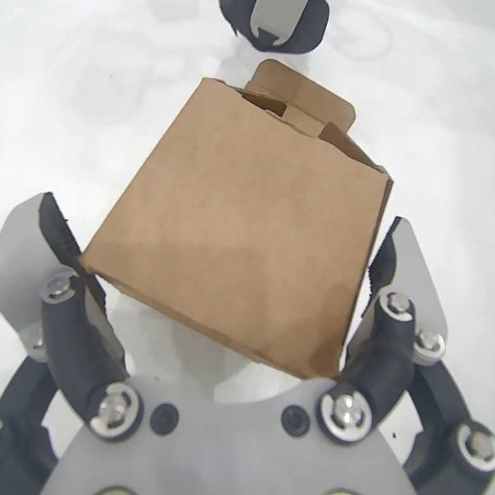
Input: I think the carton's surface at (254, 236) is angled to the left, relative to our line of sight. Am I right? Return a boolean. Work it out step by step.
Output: Normal (right, down, forward): x=0.25, y=-0.24, z=-0.94
Result: false
